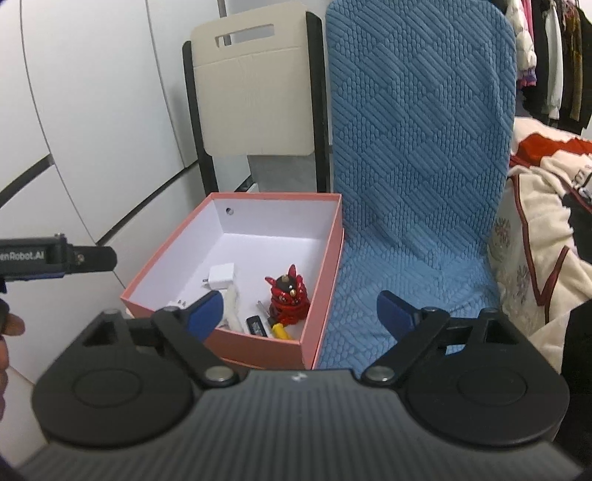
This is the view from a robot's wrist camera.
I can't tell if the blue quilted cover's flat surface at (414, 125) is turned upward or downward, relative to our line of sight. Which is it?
down
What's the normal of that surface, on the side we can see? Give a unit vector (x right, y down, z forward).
x=-0.32, y=0.54, z=-0.78
